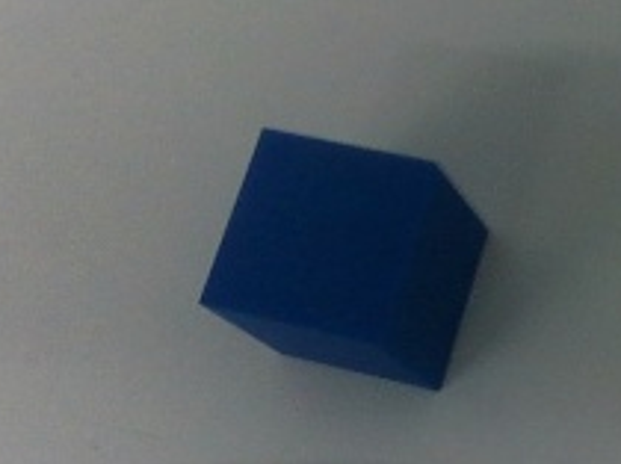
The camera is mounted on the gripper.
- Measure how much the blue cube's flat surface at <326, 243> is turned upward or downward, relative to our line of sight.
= up by 23°
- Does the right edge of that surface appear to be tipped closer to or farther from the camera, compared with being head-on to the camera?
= closer
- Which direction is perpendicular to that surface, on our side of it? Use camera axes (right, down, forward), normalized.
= x=-0.34, y=-0.37, z=-0.86
